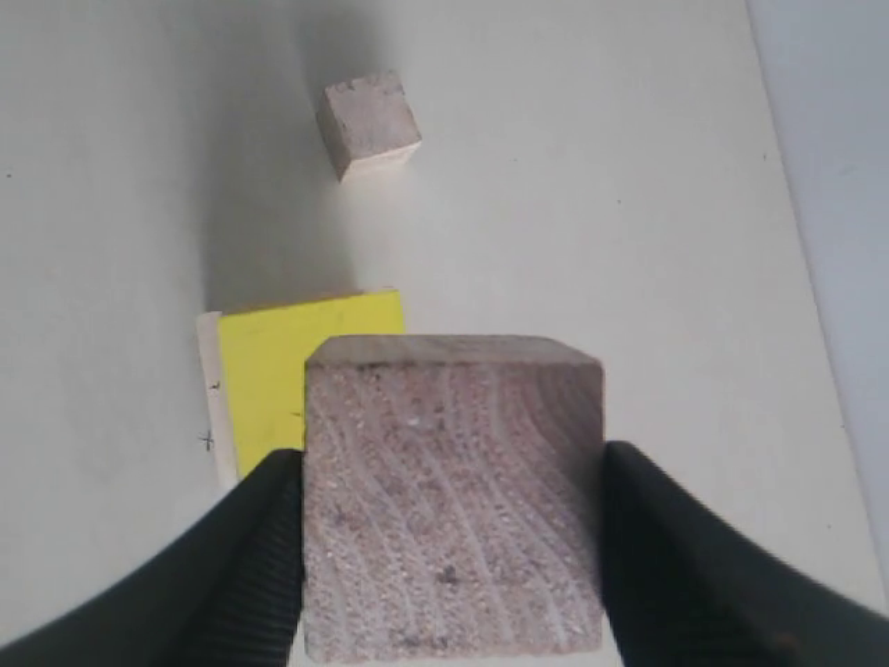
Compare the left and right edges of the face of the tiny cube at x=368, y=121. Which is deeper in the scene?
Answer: Right
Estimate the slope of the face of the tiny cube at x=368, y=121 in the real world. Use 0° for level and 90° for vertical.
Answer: 1°
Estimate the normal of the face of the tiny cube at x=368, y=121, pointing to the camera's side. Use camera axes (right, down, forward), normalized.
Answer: x=0.26, y=-0.06, z=-0.96
